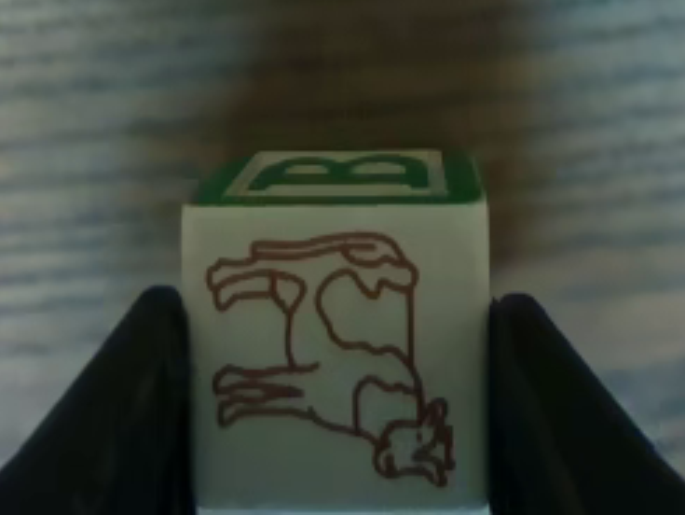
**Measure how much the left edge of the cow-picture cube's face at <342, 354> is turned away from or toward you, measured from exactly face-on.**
Away from me by 3 degrees.

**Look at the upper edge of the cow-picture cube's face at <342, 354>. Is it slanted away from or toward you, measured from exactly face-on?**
Toward me.

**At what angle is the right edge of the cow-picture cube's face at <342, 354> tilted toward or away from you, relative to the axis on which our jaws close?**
Toward me by 1 degree.

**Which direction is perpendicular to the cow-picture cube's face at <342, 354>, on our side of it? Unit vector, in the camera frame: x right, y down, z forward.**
[-0.05, 0.14, -0.99]

